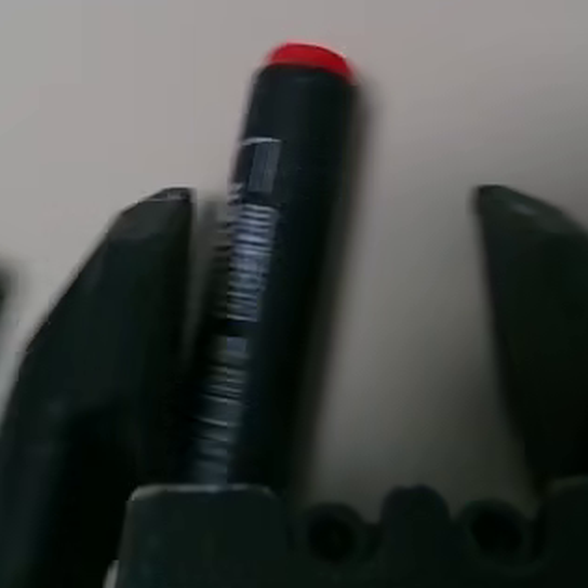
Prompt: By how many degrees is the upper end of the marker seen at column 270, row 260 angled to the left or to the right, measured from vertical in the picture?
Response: 11 deg to the right

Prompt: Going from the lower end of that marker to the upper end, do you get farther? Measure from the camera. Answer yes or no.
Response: Yes

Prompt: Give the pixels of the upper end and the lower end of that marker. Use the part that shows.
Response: column 310, row 45 and column 227, row 488

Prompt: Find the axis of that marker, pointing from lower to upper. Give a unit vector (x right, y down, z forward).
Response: [0.16, -0.94, 0.30]

